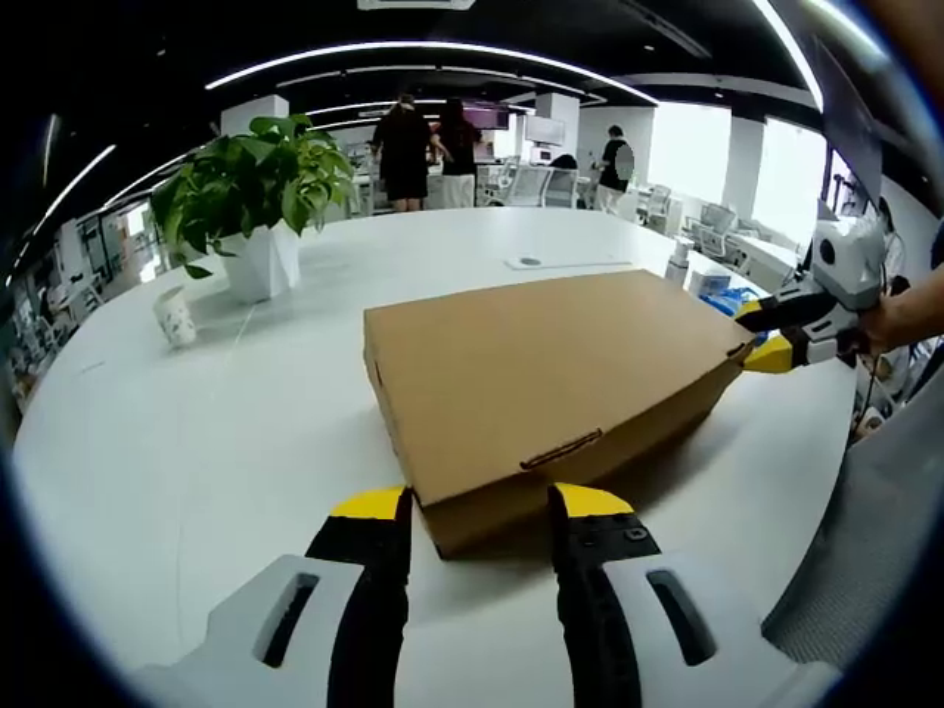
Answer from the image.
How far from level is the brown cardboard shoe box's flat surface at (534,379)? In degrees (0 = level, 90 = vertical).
1 degree.

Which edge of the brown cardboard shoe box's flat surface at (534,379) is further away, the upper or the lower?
Upper.

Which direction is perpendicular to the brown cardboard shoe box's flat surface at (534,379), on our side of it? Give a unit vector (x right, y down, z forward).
(0.00, -0.79, -0.61)

